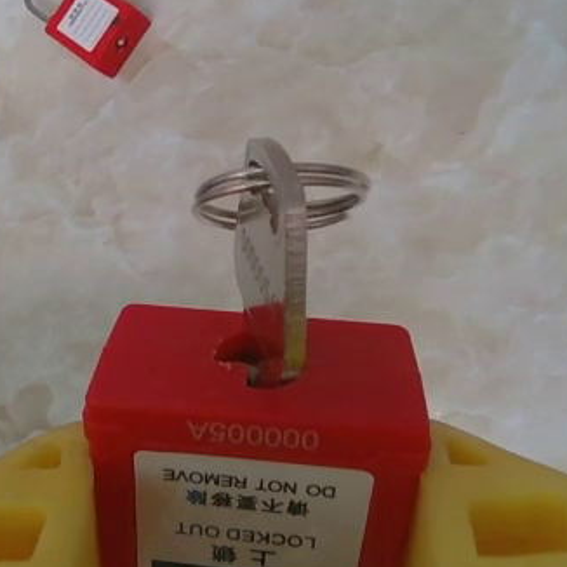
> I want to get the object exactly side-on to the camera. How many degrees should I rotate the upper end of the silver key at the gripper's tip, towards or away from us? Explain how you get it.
Ends: upper [276, 139]; lower [273, 385]
Axis, lower to upper (right, down, forward): x=0.02, y=-0.99, z=-0.12
Result: turn it away from us by 5 degrees
